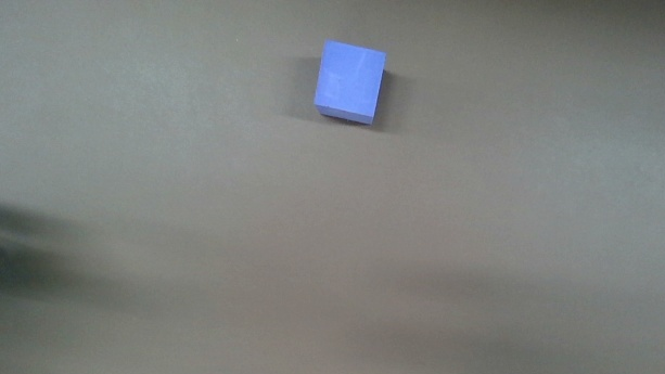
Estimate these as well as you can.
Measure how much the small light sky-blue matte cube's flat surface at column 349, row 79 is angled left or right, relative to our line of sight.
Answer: 0 deg
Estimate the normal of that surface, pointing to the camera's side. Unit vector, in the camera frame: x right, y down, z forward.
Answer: [-0.03, 0.06, -1.00]
